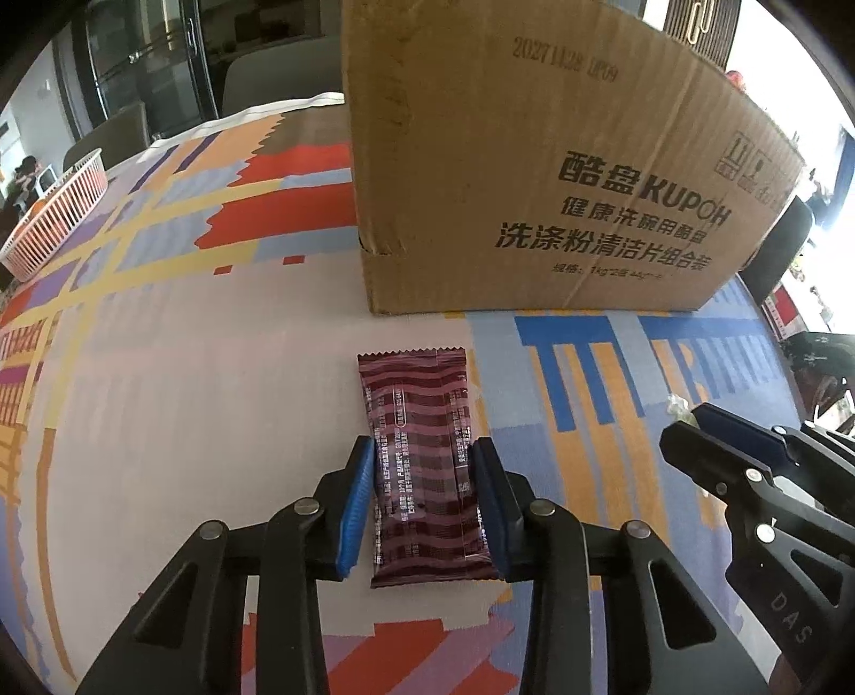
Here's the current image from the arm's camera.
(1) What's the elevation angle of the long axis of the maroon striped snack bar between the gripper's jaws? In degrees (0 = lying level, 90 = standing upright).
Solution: 1 degree
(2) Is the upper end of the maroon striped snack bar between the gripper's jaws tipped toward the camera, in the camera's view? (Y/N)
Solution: N
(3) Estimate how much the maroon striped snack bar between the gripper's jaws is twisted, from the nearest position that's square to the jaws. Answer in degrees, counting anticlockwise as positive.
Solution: 7
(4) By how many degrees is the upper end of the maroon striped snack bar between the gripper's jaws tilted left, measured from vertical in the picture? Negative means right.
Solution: 5
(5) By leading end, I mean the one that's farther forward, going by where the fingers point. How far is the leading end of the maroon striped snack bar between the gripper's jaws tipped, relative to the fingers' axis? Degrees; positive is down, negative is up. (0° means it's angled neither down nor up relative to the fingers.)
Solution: -46
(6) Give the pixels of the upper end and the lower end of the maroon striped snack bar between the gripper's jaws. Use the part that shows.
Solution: [413, 348] and [435, 587]
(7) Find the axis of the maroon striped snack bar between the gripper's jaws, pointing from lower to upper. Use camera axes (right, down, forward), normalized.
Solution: (-0.09, -0.85, 0.51)
